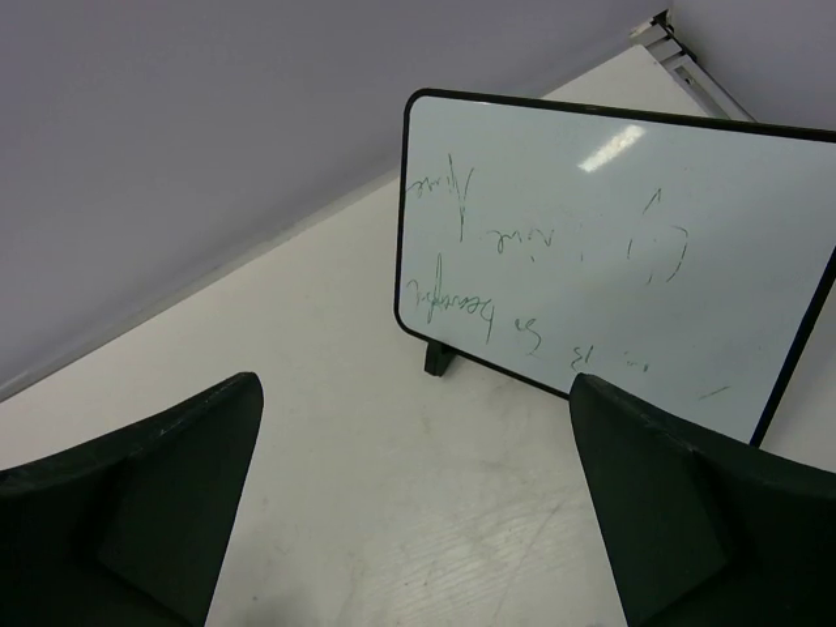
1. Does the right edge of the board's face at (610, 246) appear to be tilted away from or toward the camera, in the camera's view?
toward
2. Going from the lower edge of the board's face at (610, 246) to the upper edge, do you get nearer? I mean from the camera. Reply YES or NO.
YES
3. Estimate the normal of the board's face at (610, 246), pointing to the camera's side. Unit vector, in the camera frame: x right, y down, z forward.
[-0.60, 0.32, -0.73]
